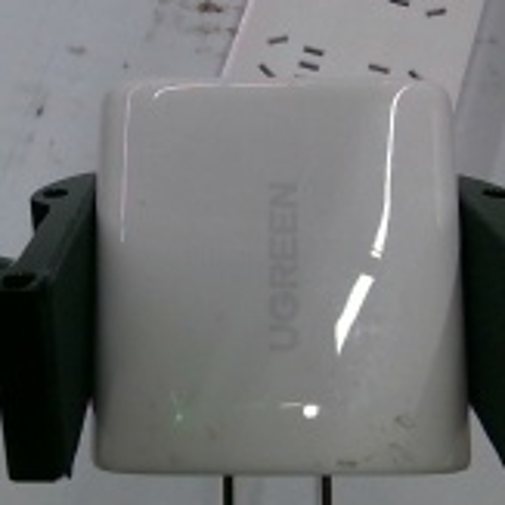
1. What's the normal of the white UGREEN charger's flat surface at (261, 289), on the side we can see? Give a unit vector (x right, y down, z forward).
(0.01, -0.14, -0.99)
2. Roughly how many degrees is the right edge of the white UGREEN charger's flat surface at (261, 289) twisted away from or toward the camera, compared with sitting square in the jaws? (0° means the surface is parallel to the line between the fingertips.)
Toward the camera by 3°.
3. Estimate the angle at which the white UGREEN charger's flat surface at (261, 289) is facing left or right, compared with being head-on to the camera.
Right by 1°.
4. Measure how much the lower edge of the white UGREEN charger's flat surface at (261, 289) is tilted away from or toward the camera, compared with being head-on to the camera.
Toward the camera by 5°.
